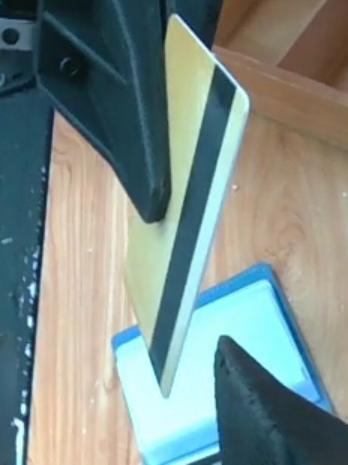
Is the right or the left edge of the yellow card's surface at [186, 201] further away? left
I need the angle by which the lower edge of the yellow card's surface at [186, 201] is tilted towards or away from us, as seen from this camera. 4 degrees towards
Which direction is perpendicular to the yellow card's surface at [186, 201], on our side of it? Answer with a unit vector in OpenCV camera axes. [-0.93, -0.01, -0.35]
